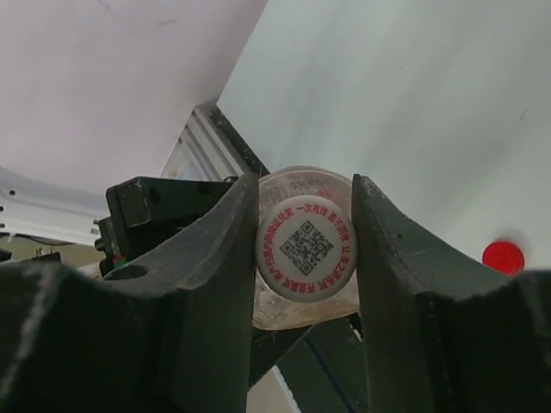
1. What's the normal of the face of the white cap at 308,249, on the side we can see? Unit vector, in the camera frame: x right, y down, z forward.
(-0.10, -0.06, -0.99)
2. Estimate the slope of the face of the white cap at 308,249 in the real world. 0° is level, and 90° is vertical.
45 degrees
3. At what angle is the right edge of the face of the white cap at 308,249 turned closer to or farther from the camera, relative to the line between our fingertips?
1 degree closer
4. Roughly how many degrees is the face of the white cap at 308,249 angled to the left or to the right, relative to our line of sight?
2 degrees left
